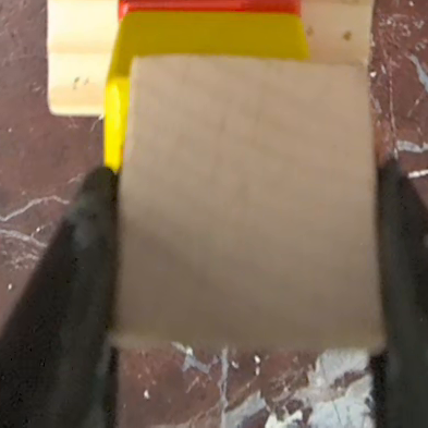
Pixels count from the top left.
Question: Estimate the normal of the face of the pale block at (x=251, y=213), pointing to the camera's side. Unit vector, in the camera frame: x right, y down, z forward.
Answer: (-0.01, -0.05, -1.00)

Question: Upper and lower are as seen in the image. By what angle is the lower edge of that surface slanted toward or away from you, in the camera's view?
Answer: 3° toward

